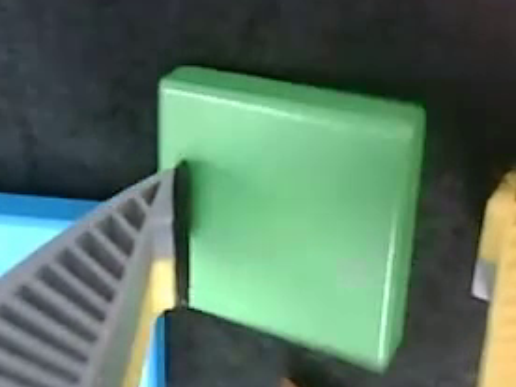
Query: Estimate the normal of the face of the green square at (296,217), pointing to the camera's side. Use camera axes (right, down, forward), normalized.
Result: [-0.20, 0.44, -0.87]
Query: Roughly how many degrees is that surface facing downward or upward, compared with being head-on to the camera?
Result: 28 degrees down
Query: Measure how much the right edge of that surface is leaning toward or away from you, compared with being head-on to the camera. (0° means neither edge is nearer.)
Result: 10 degrees toward
